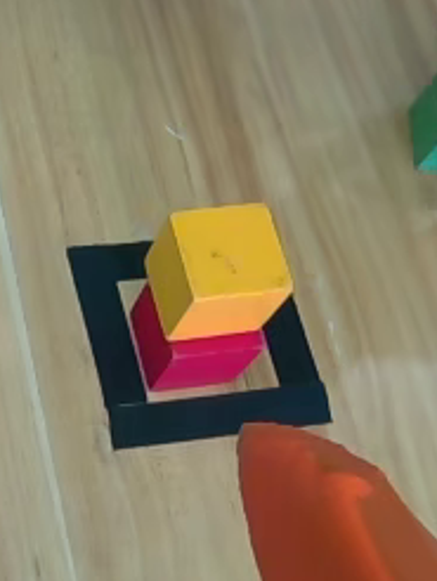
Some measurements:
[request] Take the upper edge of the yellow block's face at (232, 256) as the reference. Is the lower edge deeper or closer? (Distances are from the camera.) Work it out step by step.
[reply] Normal (right, down, forward): [0.29, -0.47, -0.83]
Result: Closer.
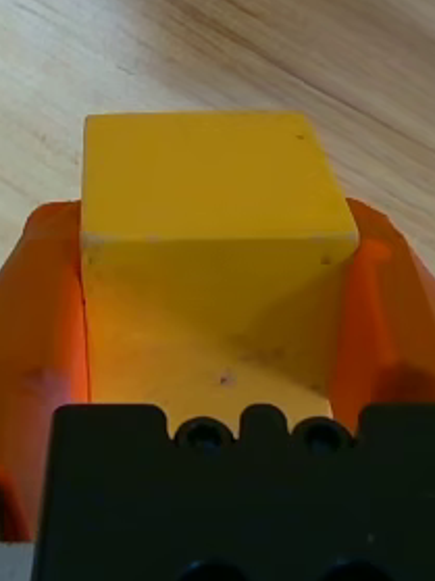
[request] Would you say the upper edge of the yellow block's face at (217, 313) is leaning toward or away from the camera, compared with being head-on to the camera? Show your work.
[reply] Normal (right, down, forward): [0.07, 0.66, -0.75]
Result: Toward the camera.
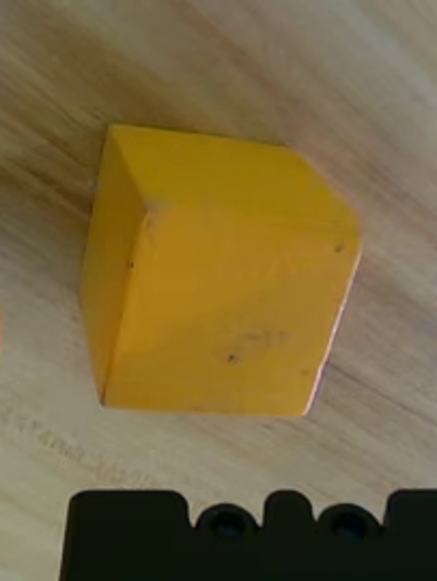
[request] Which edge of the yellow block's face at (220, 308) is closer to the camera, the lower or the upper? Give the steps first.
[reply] Normal (right, down, forward): [0.23, 0.51, -0.83]
Result: The upper edge.
